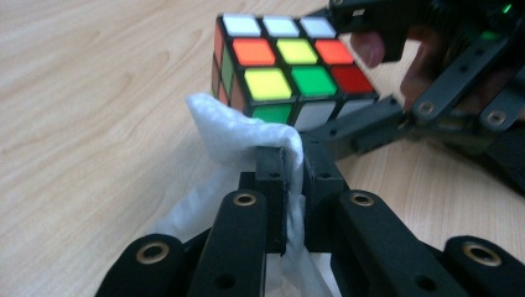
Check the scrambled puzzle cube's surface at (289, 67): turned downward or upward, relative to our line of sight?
up

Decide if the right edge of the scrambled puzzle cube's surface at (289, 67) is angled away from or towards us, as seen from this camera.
away

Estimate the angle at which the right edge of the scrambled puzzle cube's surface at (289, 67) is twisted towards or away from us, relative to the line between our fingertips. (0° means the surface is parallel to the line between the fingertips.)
away by 9°

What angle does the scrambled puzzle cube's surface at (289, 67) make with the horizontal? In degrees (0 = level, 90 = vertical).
4°

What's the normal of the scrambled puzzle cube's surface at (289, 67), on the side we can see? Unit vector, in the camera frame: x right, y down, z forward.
[0.16, -0.52, -0.84]

